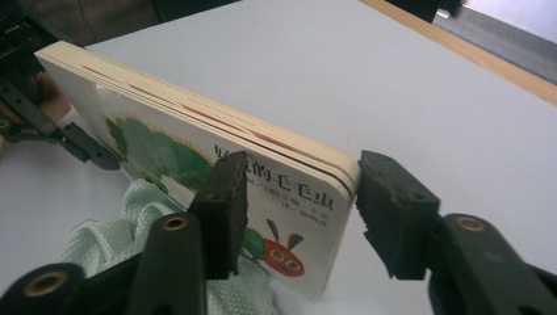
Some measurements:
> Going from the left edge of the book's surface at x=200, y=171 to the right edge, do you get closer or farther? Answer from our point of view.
Closer.
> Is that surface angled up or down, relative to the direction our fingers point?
Down.
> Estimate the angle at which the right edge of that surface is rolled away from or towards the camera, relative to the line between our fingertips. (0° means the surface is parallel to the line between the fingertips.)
32° towards.
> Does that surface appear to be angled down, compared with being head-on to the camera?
Yes.
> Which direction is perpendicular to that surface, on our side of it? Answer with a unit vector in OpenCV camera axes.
x=-0.52, y=0.59, z=-0.62
